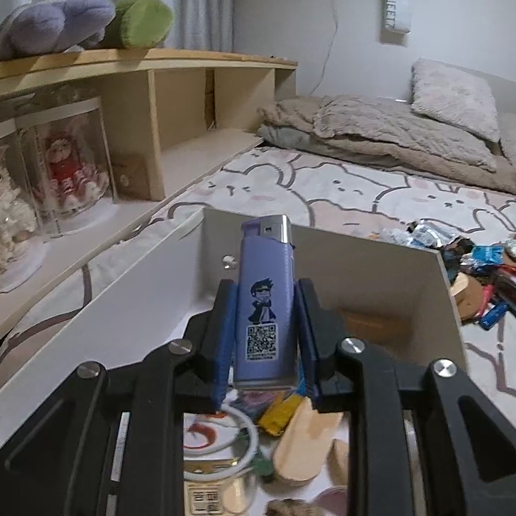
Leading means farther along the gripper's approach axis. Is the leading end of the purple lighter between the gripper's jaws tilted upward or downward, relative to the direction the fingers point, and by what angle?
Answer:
29° upward
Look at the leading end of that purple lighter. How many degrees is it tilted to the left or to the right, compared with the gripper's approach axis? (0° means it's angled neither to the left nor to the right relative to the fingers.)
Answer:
2° to the right
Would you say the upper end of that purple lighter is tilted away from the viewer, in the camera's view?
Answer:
yes
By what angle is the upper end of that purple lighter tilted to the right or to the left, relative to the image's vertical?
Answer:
1° to the right
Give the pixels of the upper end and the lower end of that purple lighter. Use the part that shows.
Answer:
(266, 214) and (263, 390)
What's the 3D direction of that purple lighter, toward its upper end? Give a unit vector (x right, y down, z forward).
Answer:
(0.03, -0.80, 0.60)
